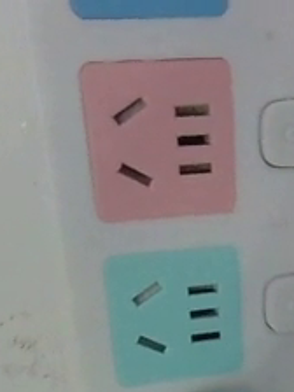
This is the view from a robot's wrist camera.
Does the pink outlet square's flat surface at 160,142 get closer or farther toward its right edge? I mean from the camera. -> farther
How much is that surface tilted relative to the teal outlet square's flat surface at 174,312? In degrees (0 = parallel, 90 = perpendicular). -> 1 deg
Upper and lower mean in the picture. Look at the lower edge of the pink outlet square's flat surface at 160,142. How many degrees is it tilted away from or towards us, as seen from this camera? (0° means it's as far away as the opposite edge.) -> away by 3 deg
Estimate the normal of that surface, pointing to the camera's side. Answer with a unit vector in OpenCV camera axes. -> (0.16, 0.12, -0.98)
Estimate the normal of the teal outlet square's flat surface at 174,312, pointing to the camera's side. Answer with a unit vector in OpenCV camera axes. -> (0.15, 0.10, -0.98)
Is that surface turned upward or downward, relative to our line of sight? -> down
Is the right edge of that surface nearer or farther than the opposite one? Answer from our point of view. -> farther
